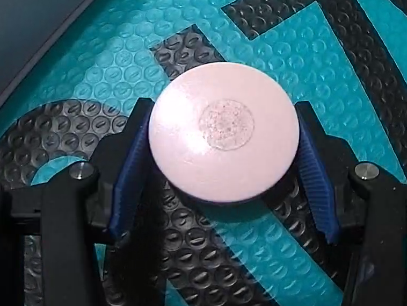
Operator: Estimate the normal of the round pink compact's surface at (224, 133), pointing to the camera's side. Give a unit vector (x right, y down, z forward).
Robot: (-0.03, -0.26, -0.97)
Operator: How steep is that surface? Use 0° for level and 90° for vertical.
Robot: 2 deg
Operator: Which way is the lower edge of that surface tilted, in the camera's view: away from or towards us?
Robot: towards
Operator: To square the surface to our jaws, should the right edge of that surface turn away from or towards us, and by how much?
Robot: 0 deg
